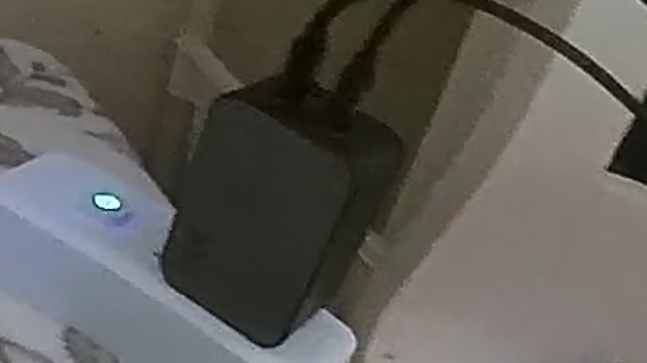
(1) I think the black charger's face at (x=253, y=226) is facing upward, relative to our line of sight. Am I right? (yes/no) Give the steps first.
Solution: Normal (right, down, forward): x=-0.37, y=0.29, z=-0.88
Result: No
